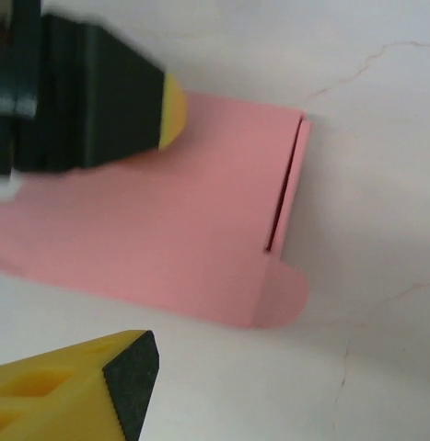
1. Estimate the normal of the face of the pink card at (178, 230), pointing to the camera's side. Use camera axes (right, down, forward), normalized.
x=-0.13, y=-0.44, z=-0.89
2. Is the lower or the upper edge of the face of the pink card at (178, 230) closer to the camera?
lower
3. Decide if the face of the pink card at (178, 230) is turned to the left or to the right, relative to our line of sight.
left
